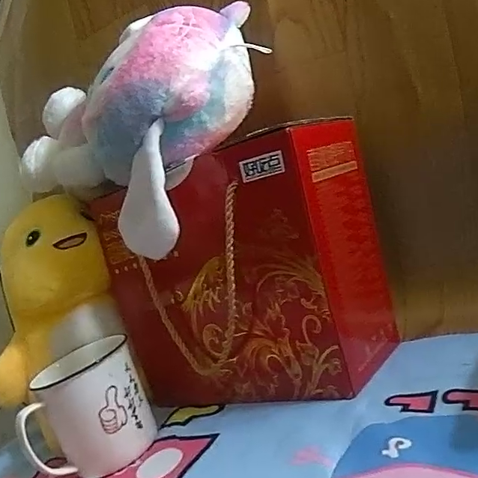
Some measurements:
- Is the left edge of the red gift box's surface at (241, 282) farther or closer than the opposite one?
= farther
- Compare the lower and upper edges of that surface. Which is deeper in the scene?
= lower
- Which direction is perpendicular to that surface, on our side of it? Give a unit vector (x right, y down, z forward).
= (-0.54, 0.25, -0.81)
